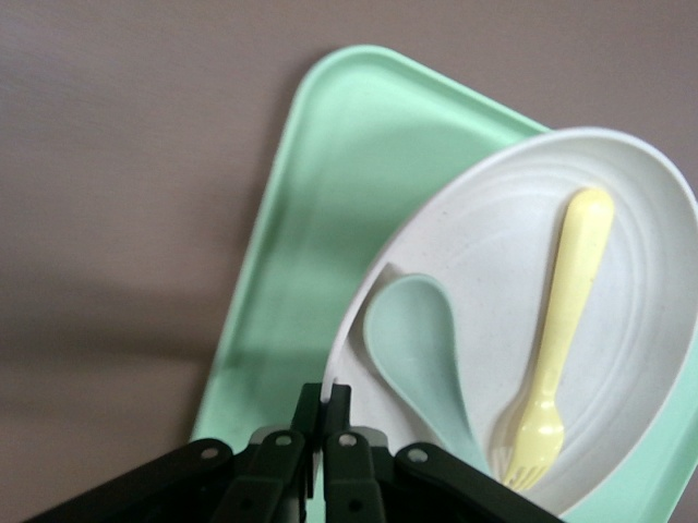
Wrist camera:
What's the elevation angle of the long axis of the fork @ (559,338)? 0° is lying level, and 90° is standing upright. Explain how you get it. Ends: upper (592,188); lower (524,494)
Axis, lower to upper (right, down, forward): [0.08, -0.97, -0.24]
Up: [0.28, 0.24, -0.93]
Result: 1 degree.
